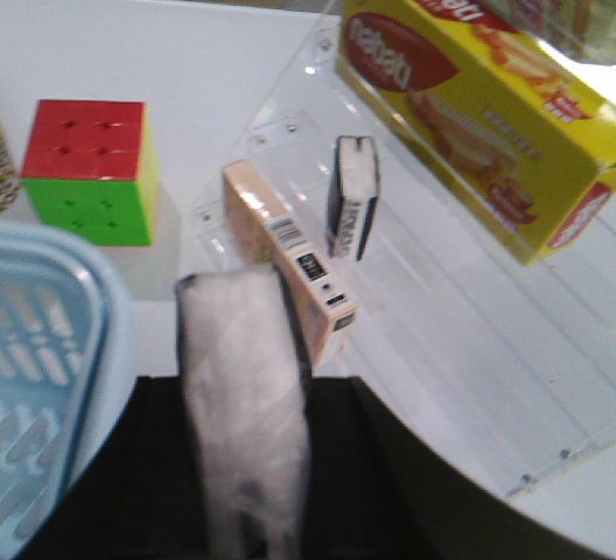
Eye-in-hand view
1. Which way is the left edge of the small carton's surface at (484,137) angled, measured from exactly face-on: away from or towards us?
Away from us.
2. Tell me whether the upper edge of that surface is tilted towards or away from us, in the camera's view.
Towards us.
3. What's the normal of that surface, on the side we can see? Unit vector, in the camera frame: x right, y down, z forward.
[-0.83, 0.43, -0.34]
